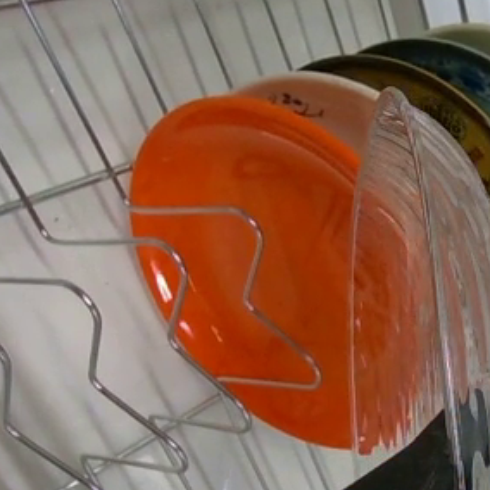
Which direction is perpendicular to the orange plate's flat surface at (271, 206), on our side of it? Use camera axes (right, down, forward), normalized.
x=-0.67, y=0.49, z=-0.56
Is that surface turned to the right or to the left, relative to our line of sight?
Left.
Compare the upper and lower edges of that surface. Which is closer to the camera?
Upper.
